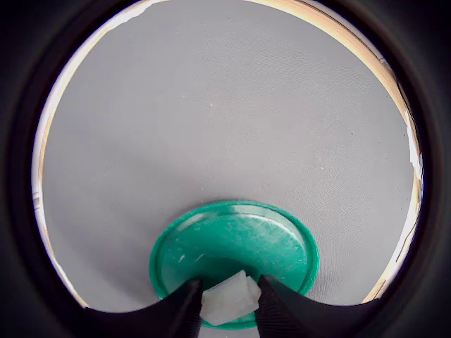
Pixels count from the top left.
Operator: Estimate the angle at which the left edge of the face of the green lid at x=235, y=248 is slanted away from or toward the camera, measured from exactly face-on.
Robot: Toward the camera by 4°.
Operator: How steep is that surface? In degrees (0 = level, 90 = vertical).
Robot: 1°.
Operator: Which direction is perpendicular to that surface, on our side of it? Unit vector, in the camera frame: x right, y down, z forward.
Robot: (0.02, 0.01, -1.00)
